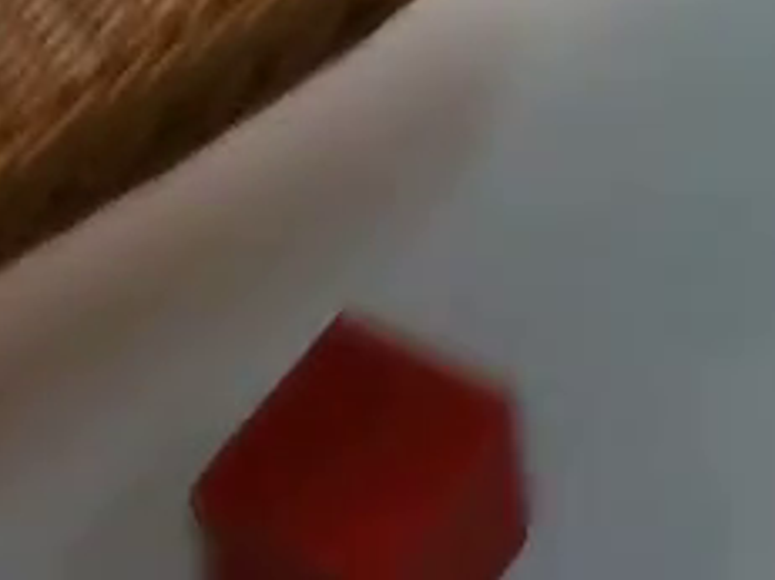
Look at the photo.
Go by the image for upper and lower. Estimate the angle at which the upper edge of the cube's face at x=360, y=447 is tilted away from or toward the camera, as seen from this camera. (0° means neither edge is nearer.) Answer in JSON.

{"direction": "away", "degrees": 34}

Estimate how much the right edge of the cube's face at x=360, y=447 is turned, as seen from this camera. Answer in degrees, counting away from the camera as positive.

-10

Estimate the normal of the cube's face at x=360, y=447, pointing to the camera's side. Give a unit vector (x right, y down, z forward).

[-0.13, -0.60, -0.79]

